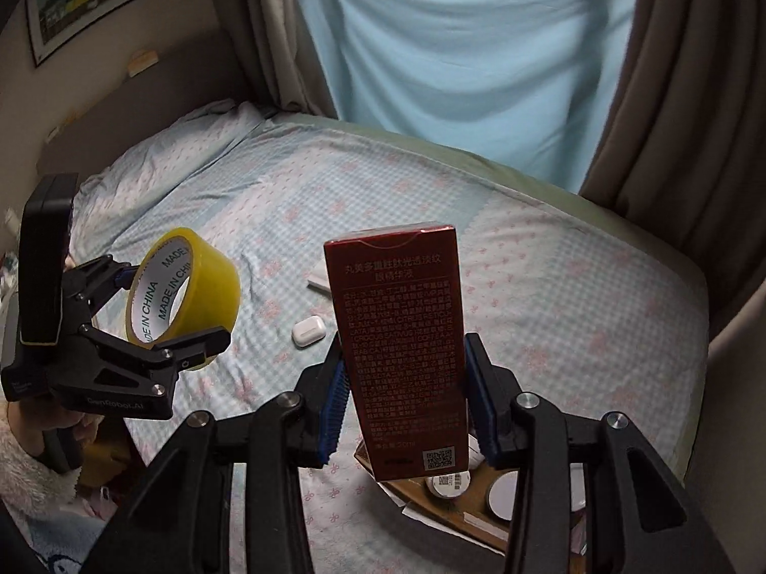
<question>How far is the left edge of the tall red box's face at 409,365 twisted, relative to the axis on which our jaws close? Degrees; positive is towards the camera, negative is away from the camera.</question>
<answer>2</answer>
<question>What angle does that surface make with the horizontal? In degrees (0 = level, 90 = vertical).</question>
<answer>44 degrees</answer>
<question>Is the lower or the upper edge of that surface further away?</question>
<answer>the lower edge</answer>
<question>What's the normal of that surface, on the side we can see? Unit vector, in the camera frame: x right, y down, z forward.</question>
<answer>[-0.04, 0.18, -0.98]</answer>
